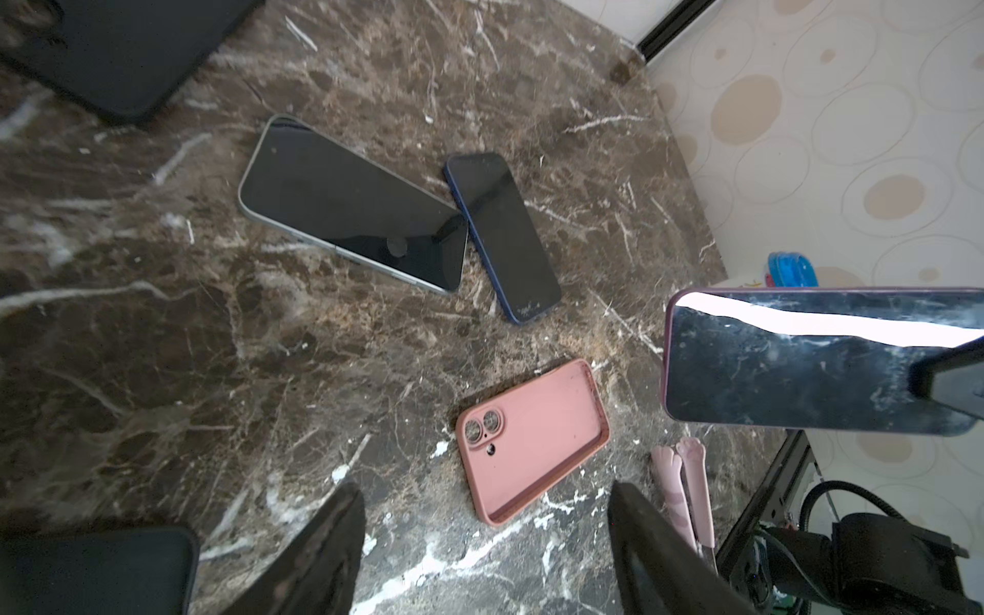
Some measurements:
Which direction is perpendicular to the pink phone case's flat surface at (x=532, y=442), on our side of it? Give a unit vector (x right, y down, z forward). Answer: [0.56, -0.27, -0.78]
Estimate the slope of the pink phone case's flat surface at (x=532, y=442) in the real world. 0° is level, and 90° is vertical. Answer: 1 degree
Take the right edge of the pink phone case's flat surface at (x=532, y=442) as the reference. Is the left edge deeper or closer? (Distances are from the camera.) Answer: closer
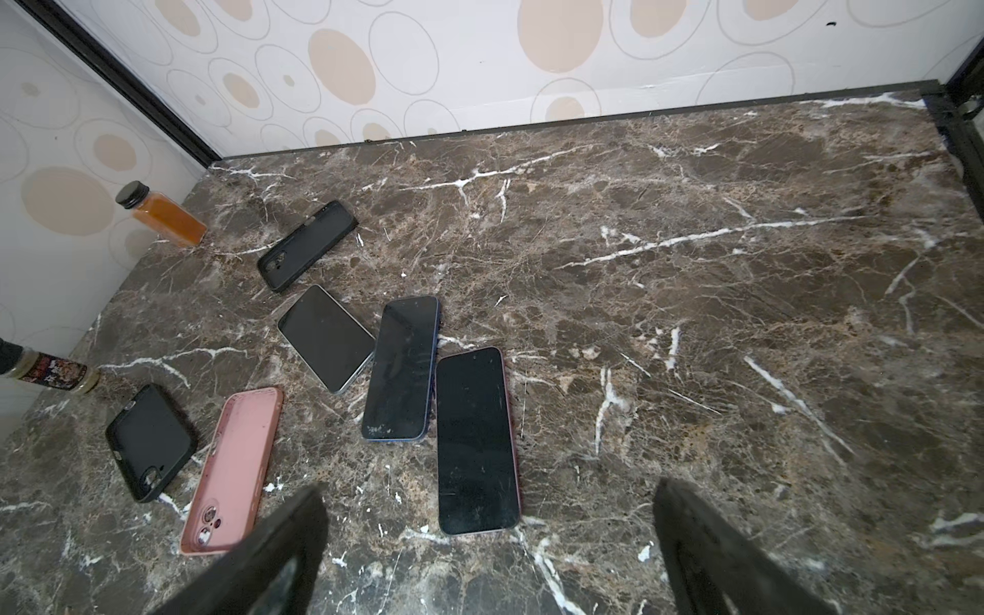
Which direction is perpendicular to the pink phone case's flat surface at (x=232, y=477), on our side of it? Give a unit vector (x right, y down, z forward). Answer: [-0.27, -0.46, -0.84]
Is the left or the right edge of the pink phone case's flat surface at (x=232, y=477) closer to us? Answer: right
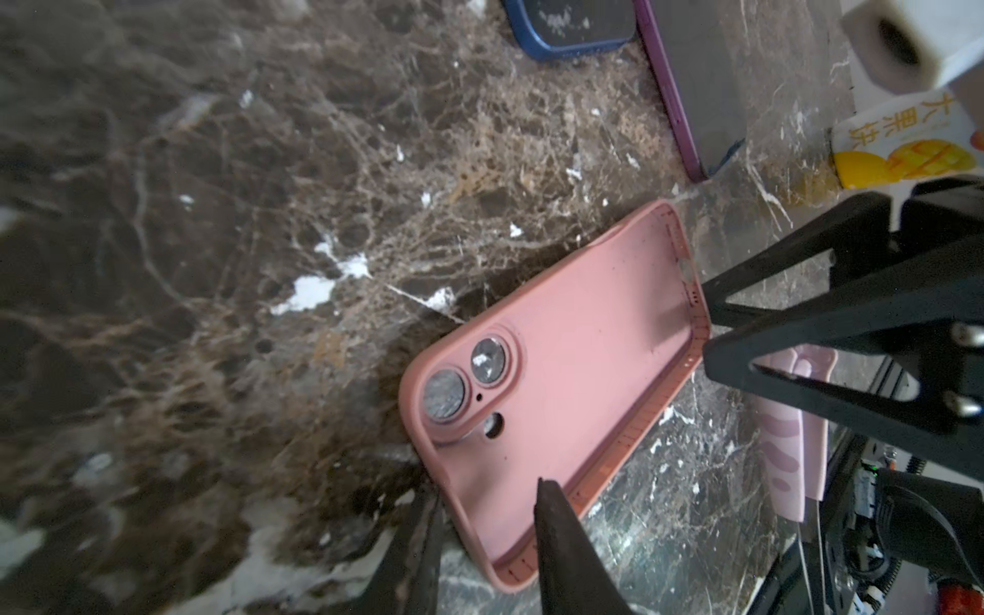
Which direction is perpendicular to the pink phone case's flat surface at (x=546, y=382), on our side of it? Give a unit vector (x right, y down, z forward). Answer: [0.54, -0.06, -0.84]
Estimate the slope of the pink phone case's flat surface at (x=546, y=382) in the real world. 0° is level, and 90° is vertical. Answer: 0 degrees
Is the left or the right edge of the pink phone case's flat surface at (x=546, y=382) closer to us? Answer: left
